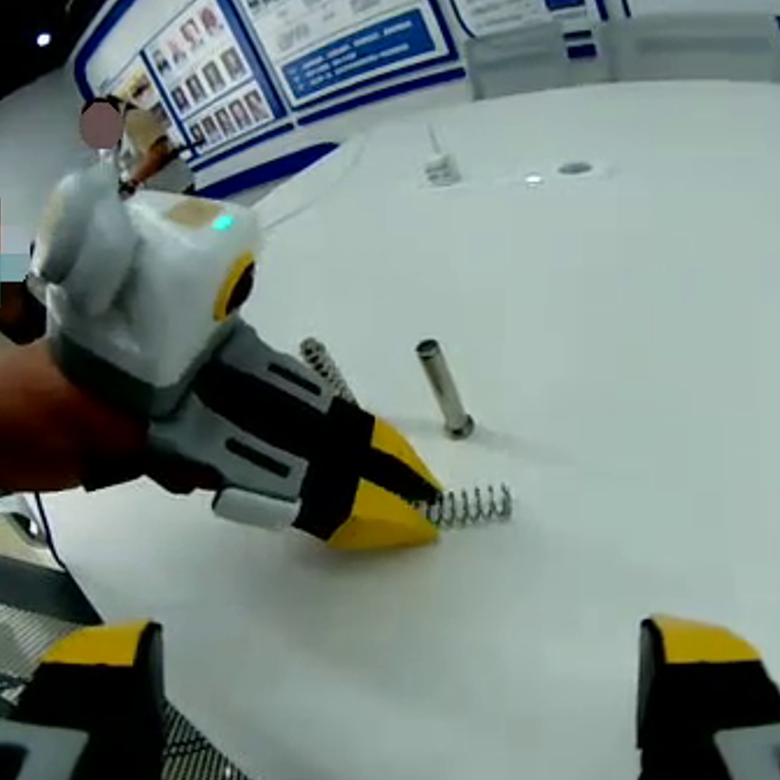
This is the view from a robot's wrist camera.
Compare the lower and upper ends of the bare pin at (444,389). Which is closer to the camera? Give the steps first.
Ends: upper (424,340); lower (464,437)
Axis, lower to upper (right, down, forward): x=-0.37, y=-0.72, z=-0.59
Result: the upper end

